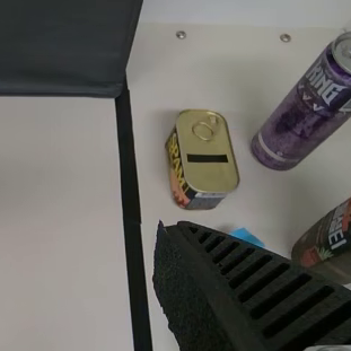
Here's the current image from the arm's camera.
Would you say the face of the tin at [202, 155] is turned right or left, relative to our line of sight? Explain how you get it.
Normal (right, down, forward): (0.28, -0.49, -0.83)
Result: right
